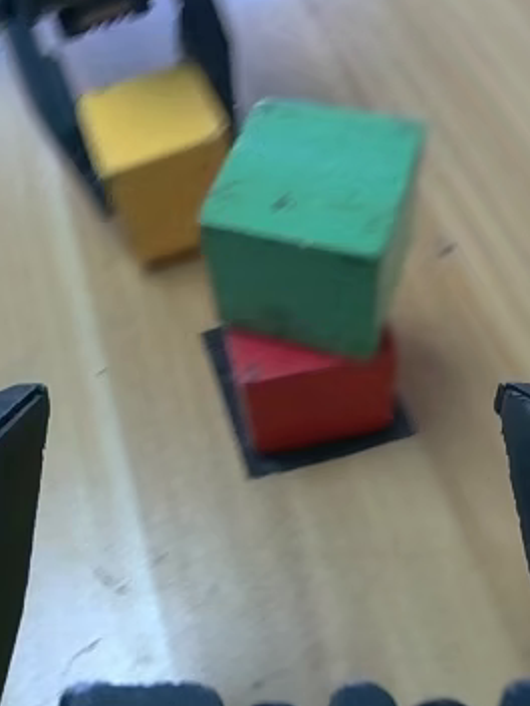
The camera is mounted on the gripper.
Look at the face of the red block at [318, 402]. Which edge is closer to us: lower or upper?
upper
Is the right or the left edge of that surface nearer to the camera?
left
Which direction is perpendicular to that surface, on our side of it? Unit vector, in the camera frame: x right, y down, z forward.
x=0.18, y=0.78, z=-0.60
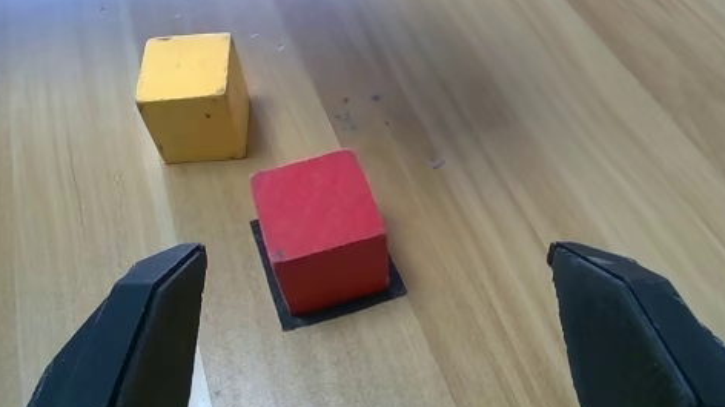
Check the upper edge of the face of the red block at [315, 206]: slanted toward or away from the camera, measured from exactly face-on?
away
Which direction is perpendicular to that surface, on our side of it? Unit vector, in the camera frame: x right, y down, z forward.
x=0.00, y=-0.55, z=-0.84
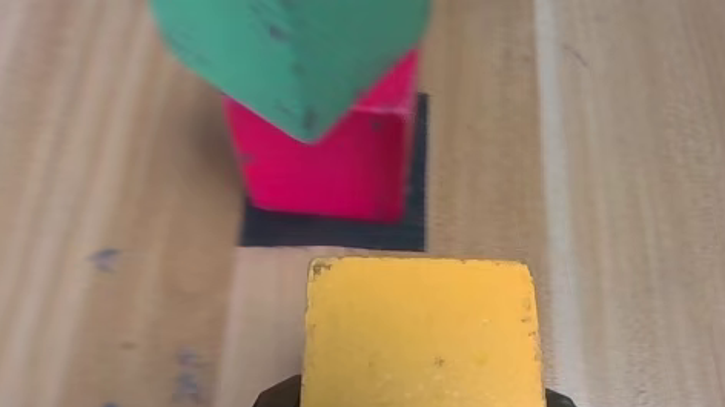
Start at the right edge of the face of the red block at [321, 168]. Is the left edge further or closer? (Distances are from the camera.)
further
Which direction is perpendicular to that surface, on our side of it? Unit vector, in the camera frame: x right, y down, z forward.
x=-0.14, y=0.80, z=-0.58
